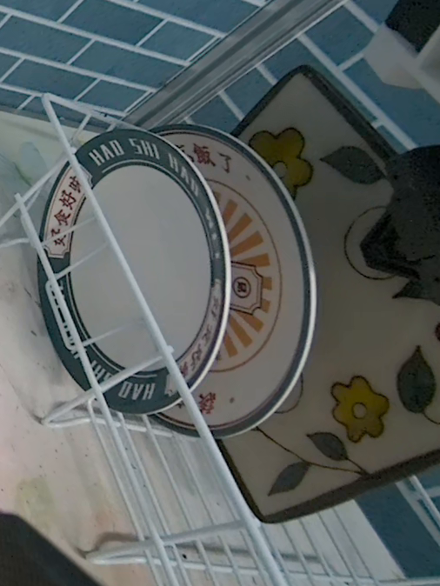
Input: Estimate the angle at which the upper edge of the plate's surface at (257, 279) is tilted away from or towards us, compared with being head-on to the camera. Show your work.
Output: Normal (right, down, forward): (-0.63, 0.02, -0.77)
Result: 1° towards
